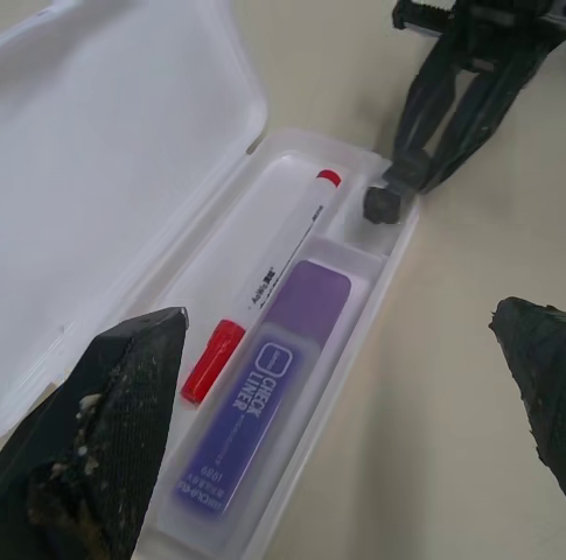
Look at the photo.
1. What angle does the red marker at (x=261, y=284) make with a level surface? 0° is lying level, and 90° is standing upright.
4°
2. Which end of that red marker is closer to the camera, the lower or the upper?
the lower end
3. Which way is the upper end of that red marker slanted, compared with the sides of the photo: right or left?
right
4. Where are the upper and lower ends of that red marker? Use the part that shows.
(x=333, y=171) and (x=187, y=400)
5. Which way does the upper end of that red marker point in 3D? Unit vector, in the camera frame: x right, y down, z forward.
[0.44, -0.73, 0.52]
